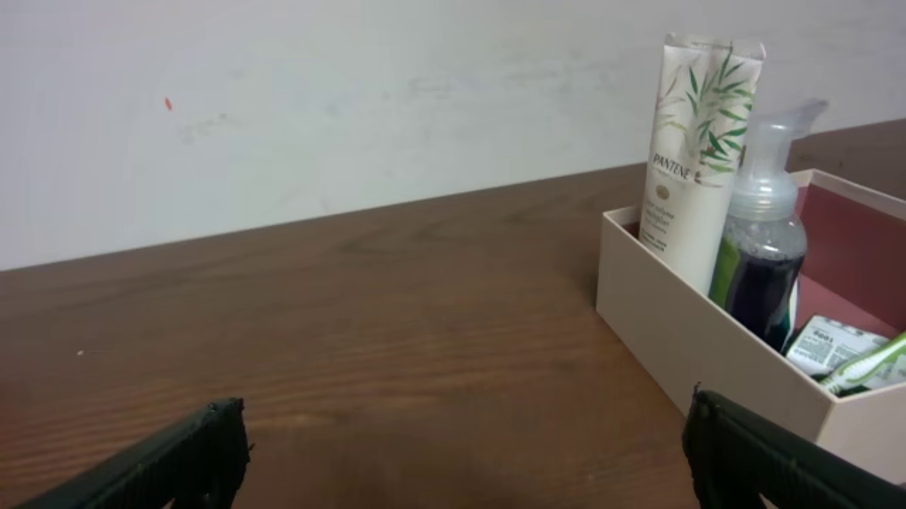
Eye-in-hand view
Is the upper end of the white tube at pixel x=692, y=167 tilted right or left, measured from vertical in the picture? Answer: right
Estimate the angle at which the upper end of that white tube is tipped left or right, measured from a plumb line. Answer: 0°
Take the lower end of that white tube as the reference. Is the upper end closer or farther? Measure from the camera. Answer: closer
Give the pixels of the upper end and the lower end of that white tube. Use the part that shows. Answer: x=714, y=32 and x=672, y=288
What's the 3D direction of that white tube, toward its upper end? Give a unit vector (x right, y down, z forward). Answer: [-0.06, -0.90, -0.42]
